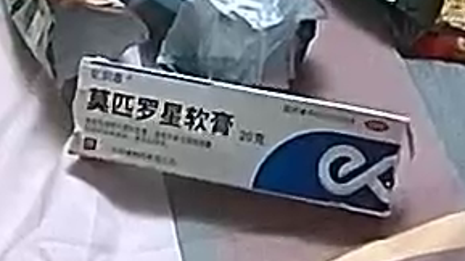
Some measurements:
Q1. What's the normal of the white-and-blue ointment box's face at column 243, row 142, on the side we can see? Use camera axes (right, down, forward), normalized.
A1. x=-0.17, y=0.24, z=-0.96

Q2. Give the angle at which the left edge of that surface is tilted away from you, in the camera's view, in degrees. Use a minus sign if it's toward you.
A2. 9

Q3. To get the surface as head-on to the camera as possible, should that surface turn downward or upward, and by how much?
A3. turn it up by 15 degrees

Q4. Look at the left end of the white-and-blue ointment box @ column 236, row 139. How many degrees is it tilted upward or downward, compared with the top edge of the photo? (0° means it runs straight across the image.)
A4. up by 13 degrees

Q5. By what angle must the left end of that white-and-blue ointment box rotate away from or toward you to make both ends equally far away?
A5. turn it toward me by 6 degrees

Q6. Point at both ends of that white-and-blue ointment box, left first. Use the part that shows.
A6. column 68, row 100 and column 404, row 177

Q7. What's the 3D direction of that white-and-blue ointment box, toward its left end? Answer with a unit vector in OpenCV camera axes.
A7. x=-0.97, y=-0.22, z=0.11

